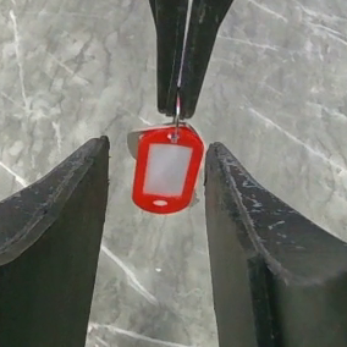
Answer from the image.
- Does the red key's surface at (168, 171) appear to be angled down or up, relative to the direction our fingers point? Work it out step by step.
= Normal (right, down, forward): x=-0.03, y=0.66, z=-0.75
Fingers: x=0.01, y=-0.86, z=0.50
Result: up
